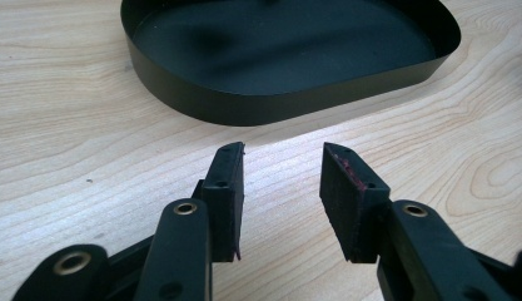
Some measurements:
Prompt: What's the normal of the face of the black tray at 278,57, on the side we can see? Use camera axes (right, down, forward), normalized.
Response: x=0.20, y=-0.52, z=-0.83

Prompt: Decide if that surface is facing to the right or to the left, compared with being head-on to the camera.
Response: to the right

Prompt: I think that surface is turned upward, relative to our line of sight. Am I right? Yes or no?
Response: yes

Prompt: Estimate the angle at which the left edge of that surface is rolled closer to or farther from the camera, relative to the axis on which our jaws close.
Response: closer to the camera by 11°

